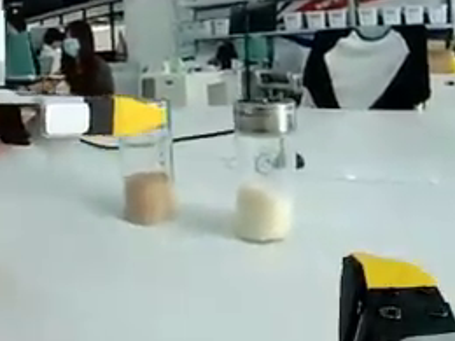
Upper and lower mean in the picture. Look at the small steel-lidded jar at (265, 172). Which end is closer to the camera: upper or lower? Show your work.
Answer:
Ends: upper (269, 102); lower (259, 242)
Axis, lower to upper (right, down, forward): [0.03, -0.95, -0.32]
Result: upper
